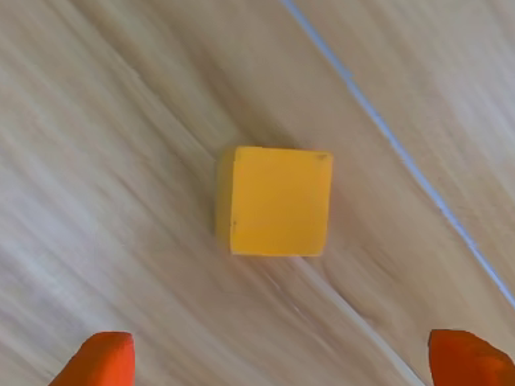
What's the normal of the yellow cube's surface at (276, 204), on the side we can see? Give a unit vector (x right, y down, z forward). [0.22, 0.05, -0.97]
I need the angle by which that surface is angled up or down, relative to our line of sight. 4 deg down
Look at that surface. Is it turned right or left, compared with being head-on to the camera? right
